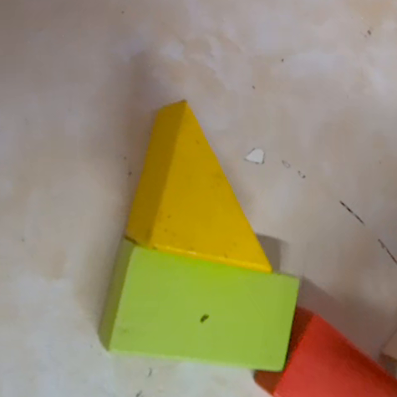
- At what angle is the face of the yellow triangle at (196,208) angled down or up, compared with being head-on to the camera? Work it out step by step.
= Normal (right, down, forward): x=0.32, y=0.02, z=-0.95
Result: down by 2 deg
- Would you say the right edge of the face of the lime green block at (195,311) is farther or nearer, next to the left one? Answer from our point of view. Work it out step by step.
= Normal (right, down, forward): x=0.34, y=0.04, z=-0.94
Result: farther
